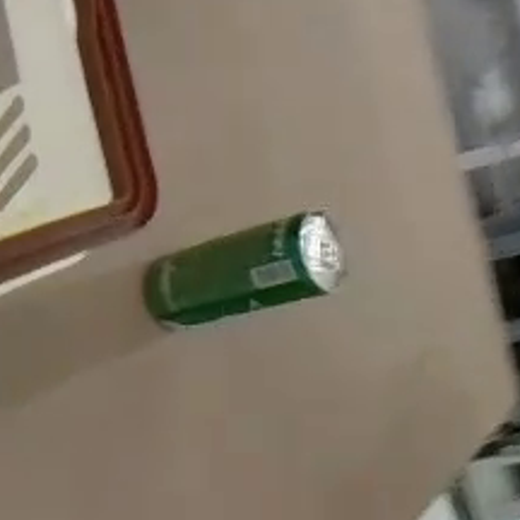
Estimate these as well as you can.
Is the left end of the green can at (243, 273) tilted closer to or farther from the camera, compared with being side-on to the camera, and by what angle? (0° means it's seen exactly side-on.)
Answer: 36 degrees farther from the camera
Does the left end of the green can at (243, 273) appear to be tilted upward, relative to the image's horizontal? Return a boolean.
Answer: false
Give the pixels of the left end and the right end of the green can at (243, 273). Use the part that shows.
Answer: (146, 302) and (341, 248)
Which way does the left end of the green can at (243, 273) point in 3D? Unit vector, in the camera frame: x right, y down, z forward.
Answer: [-0.80, 0.21, 0.57]
